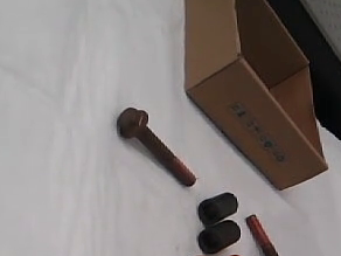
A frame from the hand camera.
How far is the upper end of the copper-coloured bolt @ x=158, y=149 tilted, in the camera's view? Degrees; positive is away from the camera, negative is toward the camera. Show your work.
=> Ends: upper x=122, y=112; lower x=192, y=184
Axis, lower to upper (right, down, forward): (-0.52, -0.56, -0.64)
Result: -41
